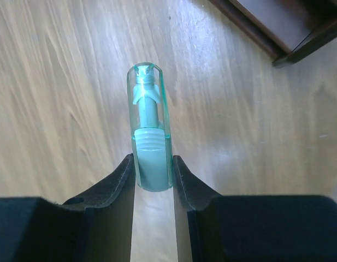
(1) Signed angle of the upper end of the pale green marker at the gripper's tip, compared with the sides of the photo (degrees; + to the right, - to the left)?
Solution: -6
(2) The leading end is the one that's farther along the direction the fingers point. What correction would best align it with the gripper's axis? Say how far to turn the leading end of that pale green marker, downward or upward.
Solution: turn it 50° down
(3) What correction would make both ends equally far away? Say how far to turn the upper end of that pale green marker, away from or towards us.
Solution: turn it 9° away from us
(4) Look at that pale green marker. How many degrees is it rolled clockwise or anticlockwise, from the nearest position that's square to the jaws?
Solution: 7° anticlockwise
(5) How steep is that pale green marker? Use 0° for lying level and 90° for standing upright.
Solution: 1°
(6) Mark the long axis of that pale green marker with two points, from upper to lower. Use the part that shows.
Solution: <142, 62> and <157, 191>
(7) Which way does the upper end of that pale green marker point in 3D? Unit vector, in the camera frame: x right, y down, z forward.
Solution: [-0.10, -0.98, -0.17]
